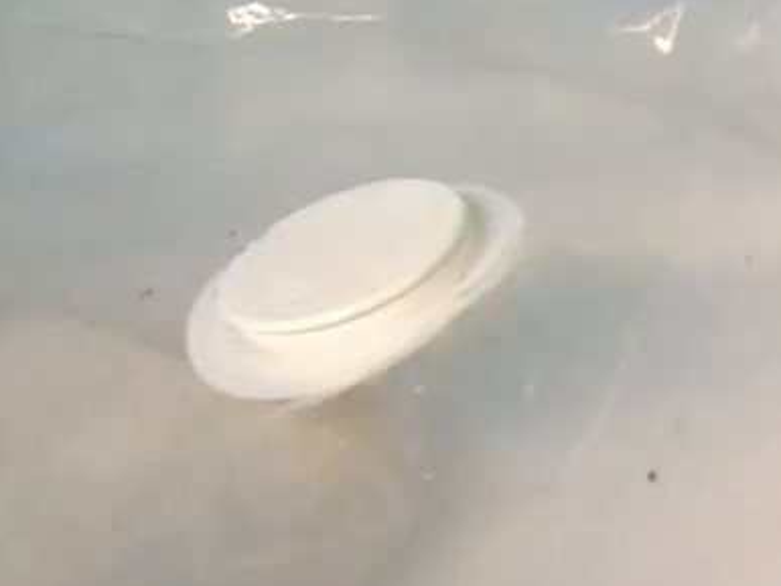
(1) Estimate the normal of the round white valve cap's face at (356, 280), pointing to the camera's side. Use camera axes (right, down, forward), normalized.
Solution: x=-0.42, y=-0.72, z=-0.55
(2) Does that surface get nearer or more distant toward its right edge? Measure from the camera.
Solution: Nearer.
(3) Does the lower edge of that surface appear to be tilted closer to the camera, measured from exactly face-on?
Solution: Yes.
